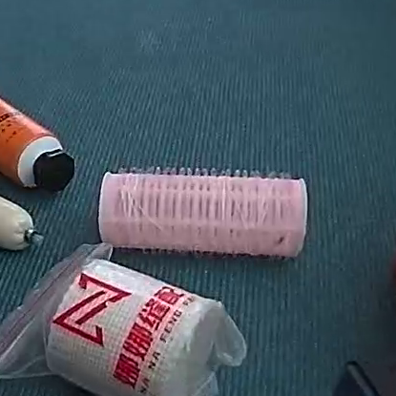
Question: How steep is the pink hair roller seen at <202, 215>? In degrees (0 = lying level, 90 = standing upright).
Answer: 1 degree.

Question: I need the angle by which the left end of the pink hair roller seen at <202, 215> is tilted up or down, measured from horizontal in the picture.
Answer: 4 degrees up.

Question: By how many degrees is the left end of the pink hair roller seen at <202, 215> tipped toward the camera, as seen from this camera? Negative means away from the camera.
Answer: -1

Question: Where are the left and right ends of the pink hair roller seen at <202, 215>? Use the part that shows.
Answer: <98, 209> and <306, 222>

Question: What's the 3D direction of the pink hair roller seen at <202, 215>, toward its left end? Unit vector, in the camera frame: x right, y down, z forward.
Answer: [-1.00, -0.06, 0.03]

